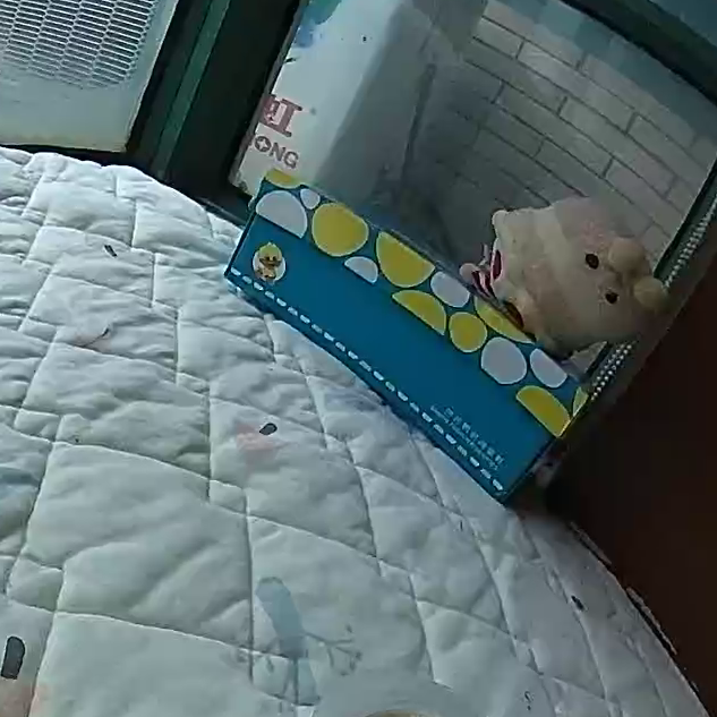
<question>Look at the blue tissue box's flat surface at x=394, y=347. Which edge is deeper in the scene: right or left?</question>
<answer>left</answer>
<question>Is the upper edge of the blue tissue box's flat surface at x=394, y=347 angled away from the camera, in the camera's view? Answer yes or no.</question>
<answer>no</answer>
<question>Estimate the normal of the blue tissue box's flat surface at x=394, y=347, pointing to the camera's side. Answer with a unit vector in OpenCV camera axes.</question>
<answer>(-0.41, 0.16, -0.90)</answer>
